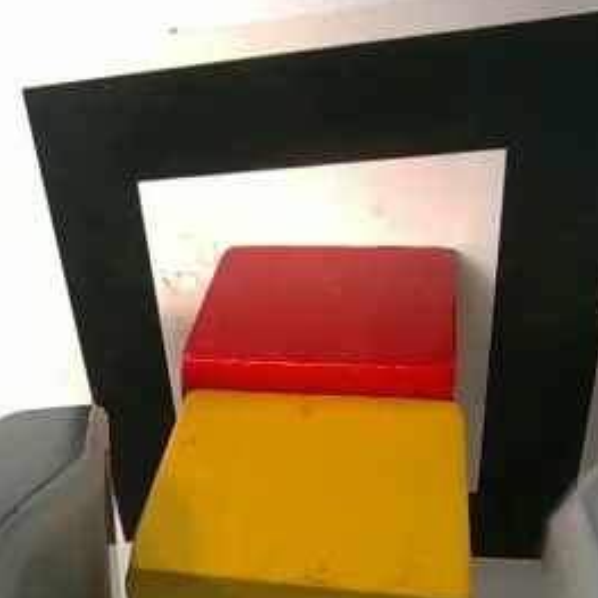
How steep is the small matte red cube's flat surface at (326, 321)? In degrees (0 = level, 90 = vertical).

89 degrees

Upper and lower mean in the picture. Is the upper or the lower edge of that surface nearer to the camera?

Lower

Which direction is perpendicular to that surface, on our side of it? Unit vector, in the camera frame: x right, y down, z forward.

(0.00, -0.88, -0.47)

